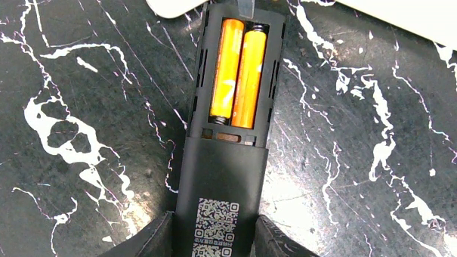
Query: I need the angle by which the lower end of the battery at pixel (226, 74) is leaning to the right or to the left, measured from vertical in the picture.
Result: 8° left
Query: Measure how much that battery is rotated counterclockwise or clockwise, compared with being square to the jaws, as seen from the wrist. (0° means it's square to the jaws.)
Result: 10° CW
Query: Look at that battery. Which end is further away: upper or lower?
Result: upper
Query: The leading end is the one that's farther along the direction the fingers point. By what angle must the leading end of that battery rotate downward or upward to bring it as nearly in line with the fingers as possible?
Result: turn it 46° down
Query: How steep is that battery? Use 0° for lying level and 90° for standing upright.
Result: 3°
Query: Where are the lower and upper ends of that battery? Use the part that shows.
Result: (219, 124) and (233, 19)
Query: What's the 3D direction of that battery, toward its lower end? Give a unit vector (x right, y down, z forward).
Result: x=-0.14, y=0.99, z=-0.10
